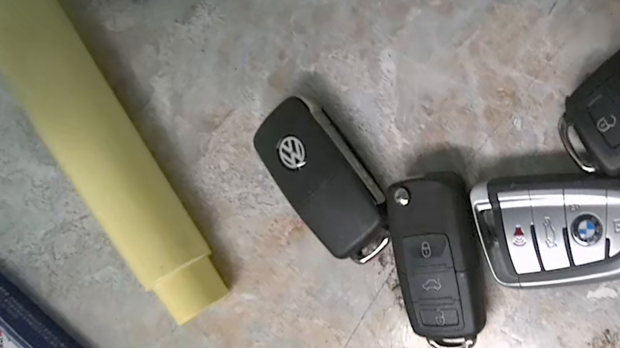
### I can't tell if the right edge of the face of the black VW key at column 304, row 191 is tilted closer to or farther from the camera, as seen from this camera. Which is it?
closer

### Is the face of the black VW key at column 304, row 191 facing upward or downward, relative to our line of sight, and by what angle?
4° down

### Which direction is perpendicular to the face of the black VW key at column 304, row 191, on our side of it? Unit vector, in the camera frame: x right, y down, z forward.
x=-0.58, y=0.02, z=-0.82

